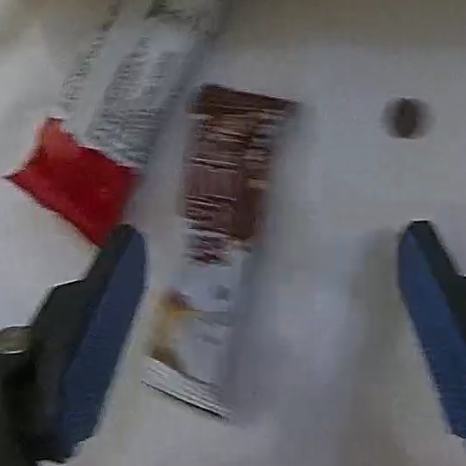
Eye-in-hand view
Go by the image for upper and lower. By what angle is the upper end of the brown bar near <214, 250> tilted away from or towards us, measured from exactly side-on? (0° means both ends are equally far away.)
towards us by 14 degrees
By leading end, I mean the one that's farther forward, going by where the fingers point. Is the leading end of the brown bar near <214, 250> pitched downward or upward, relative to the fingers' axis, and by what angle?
upward by 71 degrees
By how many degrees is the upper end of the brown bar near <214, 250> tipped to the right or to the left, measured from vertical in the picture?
to the right by 12 degrees
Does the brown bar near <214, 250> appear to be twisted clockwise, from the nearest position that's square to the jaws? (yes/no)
yes
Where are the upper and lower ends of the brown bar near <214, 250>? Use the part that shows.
<248, 91> and <181, 408>
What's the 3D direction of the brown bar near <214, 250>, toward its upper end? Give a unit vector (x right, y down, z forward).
(0.21, -0.96, -0.19)
